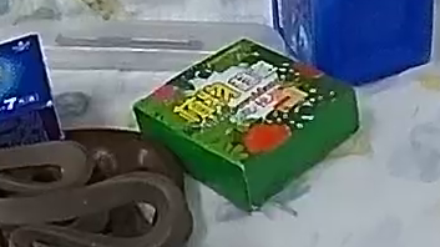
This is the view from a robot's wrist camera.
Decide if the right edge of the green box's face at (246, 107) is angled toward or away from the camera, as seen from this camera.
toward

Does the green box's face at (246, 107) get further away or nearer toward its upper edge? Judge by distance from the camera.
further away

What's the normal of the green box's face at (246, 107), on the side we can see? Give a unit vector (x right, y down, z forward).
[-0.13, -0.79, -0.60]

